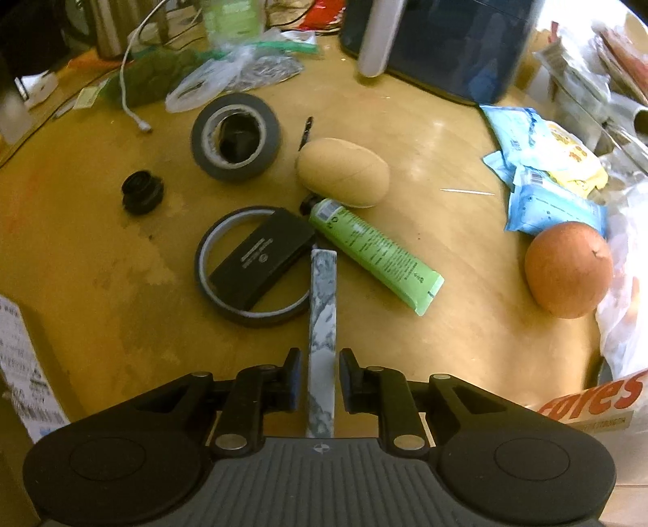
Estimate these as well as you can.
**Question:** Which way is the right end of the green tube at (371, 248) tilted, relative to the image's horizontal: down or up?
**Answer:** Down

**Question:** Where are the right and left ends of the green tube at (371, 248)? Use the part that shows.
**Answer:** (435, 300) and (306, 199)

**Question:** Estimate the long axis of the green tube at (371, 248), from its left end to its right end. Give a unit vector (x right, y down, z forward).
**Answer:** [0.78, 0.61, -0.12]

